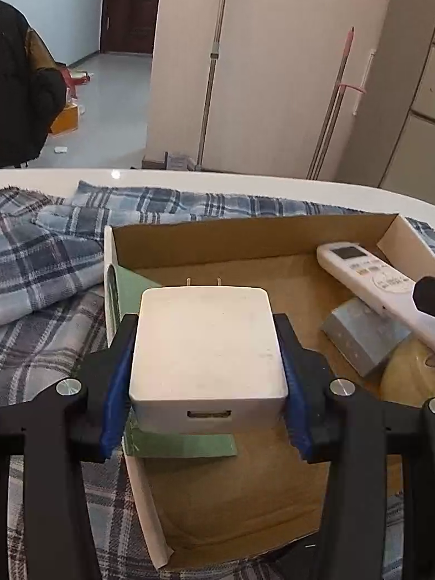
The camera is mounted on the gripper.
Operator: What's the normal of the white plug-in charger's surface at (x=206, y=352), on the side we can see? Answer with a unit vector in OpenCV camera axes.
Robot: x=0.04, y=-0.76, z=-0.65
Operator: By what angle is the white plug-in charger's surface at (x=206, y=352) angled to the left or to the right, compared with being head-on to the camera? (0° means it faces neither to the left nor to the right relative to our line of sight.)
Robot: 1° right.
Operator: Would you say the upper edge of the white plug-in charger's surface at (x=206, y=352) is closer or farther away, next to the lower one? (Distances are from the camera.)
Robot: Farther away.
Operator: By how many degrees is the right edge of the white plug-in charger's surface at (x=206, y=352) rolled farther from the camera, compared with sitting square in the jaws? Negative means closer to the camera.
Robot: 0
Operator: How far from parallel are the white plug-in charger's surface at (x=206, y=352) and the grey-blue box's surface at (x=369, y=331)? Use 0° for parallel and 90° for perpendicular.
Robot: 14°.
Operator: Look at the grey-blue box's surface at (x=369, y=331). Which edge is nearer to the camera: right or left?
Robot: Left.
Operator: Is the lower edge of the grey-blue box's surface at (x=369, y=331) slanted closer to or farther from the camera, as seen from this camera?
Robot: Closer.
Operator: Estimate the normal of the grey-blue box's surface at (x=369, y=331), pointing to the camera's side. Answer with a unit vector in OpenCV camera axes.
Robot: x=0.08, y=-0.58, z=-0.81
